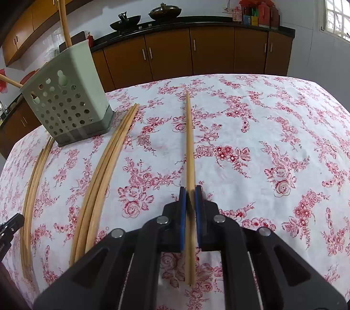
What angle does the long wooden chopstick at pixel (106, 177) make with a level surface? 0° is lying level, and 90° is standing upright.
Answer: 0°
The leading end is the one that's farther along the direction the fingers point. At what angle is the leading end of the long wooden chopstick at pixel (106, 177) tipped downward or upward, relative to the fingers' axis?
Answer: 37° up
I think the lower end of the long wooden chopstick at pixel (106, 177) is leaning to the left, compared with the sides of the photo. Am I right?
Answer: Yes
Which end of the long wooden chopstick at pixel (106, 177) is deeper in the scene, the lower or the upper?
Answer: Upper
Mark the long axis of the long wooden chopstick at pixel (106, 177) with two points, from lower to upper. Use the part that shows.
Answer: (89, 253) and (138, 104)
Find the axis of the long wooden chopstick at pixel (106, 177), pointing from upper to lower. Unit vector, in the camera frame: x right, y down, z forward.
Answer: x=-0.09, y=0.78, z=-0.62
